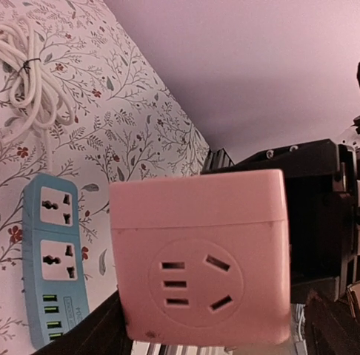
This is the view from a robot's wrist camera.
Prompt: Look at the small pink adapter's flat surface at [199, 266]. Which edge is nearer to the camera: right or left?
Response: the right edge

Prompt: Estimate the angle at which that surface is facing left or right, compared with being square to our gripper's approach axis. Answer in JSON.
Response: {"direction": "left", "degrees": 5}

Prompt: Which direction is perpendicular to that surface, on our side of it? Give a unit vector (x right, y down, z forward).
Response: (-0.23, -0.05, -0.97)

